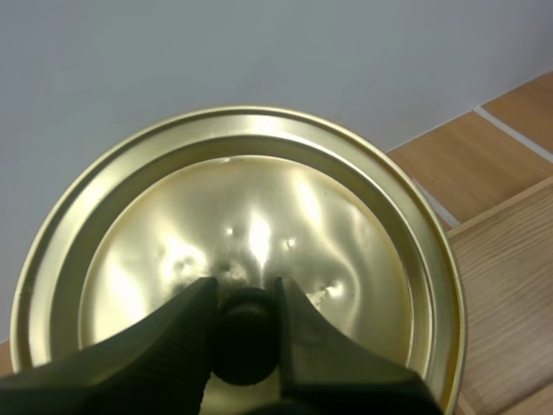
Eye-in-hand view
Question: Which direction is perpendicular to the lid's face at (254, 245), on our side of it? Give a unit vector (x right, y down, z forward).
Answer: (0.03, -0.12, -0.99)

